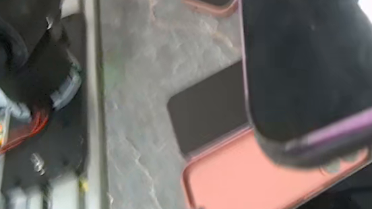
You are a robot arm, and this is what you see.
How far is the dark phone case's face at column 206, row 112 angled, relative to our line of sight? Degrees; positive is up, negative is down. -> 33
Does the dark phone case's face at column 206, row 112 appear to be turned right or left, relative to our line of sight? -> left
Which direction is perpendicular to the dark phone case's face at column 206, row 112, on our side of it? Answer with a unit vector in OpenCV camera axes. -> [-0.30, -0.54, -0.79]
